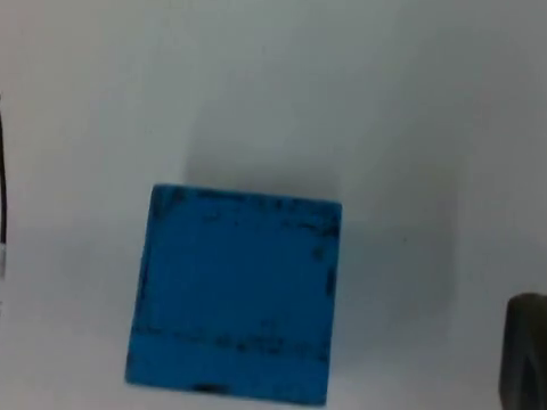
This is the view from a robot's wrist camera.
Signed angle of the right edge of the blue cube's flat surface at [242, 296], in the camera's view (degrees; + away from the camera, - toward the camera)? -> -8
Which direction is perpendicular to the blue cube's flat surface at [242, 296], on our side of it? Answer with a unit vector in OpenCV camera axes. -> x=-0.10, y=-0.14, z=-0.98
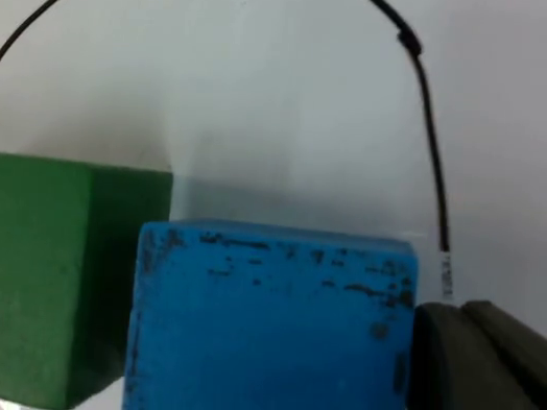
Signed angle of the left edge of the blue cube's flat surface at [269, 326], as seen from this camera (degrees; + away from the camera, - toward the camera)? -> 7
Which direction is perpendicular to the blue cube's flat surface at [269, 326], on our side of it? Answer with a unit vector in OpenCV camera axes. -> x=-0.11, y=-0.12, z=-0.99
